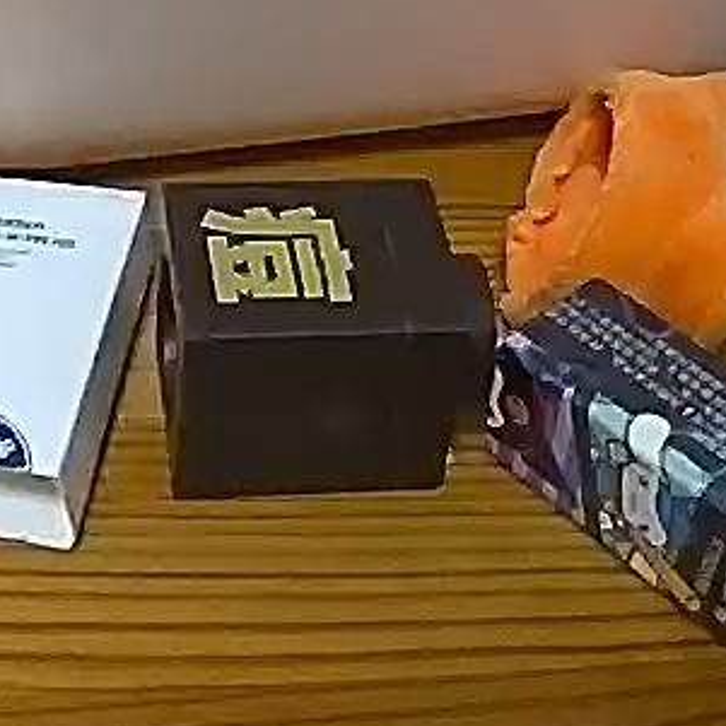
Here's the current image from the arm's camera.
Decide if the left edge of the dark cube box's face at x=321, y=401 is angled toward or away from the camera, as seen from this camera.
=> Toward
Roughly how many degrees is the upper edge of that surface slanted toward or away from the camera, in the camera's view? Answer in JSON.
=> {"direction": "toward", "degrees": 45}
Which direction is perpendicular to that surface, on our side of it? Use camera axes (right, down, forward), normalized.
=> [0.16, 0.68, -0.71]
